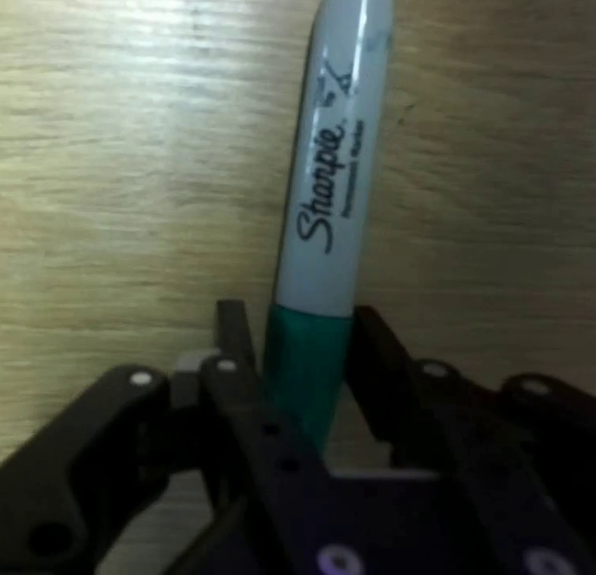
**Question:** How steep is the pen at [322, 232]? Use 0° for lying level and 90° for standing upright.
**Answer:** 7°

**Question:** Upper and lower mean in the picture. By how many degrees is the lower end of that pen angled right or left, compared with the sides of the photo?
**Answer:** 7° left

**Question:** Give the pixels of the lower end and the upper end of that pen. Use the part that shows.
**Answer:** [295, 444] and [353, 0]

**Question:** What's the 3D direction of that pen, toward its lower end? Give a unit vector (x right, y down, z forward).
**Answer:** x=-0.12, y=0.99, z=0.06

